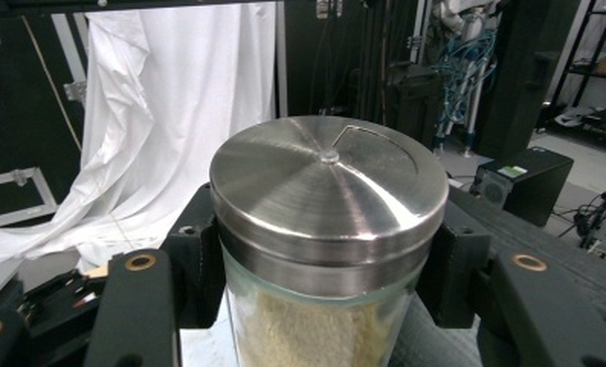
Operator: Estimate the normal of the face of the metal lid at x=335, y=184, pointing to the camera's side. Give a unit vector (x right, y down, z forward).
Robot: [0.05, -0.82, -0.58]
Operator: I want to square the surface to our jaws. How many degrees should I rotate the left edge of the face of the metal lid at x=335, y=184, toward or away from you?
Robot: Turn it away from me by 1 degree
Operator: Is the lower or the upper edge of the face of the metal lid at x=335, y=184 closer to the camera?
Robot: The lower edge
